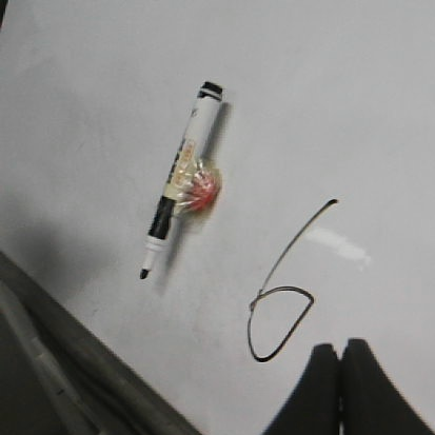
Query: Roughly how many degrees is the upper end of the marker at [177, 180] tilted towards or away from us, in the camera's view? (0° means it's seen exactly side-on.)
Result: Towards us by 6 degrees.
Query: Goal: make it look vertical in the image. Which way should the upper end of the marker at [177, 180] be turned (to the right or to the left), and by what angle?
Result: Turn it to the left by 21 degrees.
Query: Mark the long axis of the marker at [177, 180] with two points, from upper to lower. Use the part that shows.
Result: [214, 83] and [140, 278]
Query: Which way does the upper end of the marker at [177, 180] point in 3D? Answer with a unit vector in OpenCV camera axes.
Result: x=0.36, y=-0.92, z=-0.13
